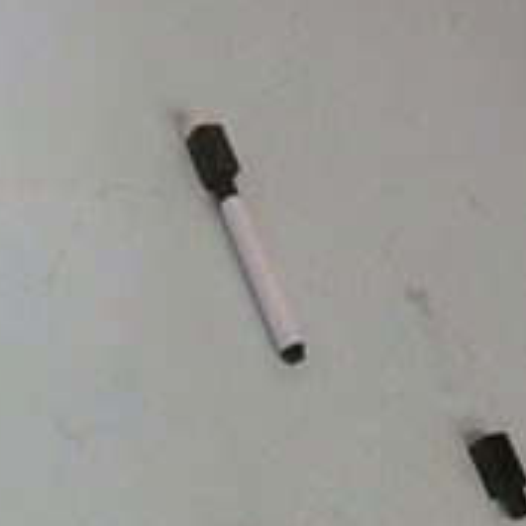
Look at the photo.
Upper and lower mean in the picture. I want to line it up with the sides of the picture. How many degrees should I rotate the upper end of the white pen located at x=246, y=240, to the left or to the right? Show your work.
Ends: upper x=195, y=114; lower x=296, y=364
Result: turn it right by 22°
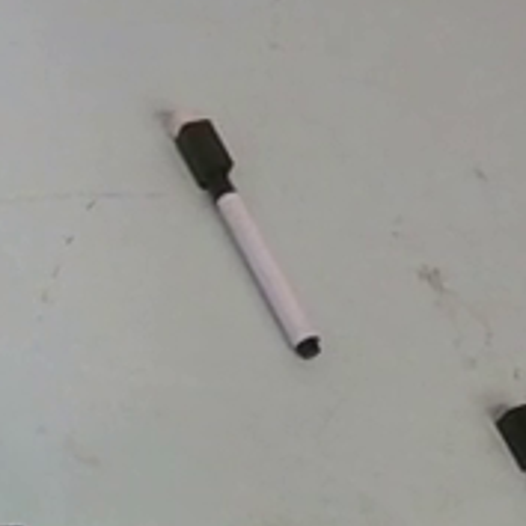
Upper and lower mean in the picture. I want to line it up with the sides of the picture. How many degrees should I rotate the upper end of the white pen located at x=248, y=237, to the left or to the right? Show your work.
Ends: upper x=181, y=114; lower x=312, y=355
Result: turn it right by 28°
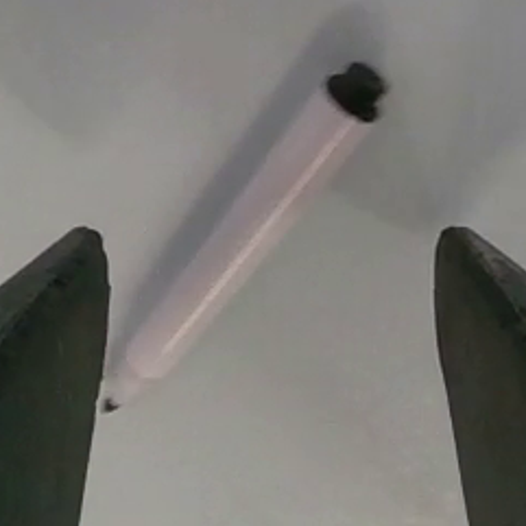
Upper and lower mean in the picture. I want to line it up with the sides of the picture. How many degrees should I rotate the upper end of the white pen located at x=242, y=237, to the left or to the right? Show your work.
Ends: upper x=375, y=71; lower x=103, y=411
Result: turn it left by 39°
